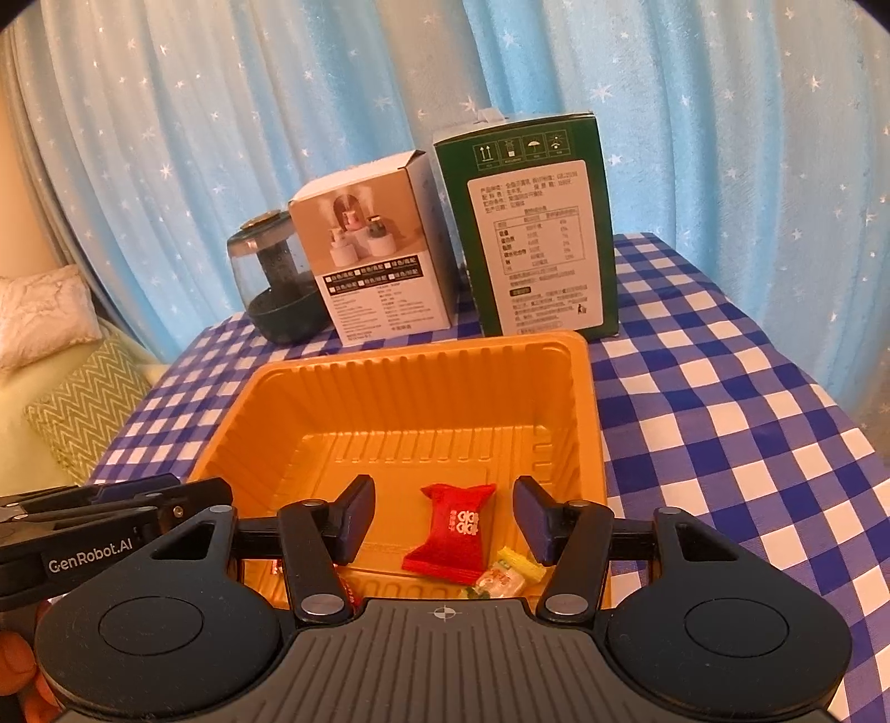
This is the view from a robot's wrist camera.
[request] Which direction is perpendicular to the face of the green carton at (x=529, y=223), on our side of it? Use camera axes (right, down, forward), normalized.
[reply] x=0.01, y=0.56, z=-0.83
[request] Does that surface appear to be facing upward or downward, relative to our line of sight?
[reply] Downward
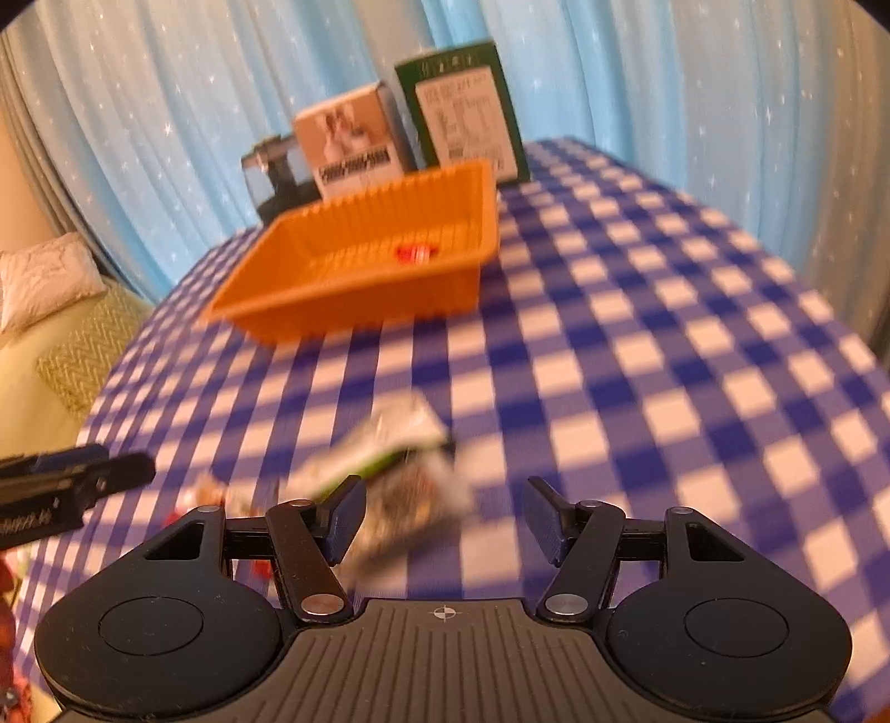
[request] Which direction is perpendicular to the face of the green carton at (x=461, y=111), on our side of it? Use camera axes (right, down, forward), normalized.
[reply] x=0.09, y=0.62, z=-0.78
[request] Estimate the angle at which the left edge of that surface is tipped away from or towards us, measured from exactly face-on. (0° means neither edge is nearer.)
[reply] Towards us by 7 degrees
